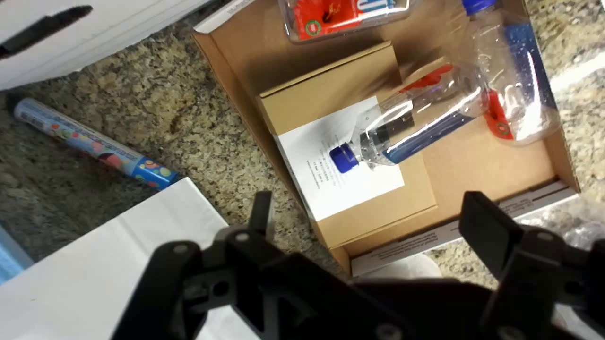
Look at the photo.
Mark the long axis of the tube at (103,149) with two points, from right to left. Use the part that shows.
(174,187) and (15,102)
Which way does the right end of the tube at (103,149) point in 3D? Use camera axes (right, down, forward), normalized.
(0.86, 0.49, 0.12)
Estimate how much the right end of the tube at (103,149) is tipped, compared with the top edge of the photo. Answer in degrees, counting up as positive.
-28
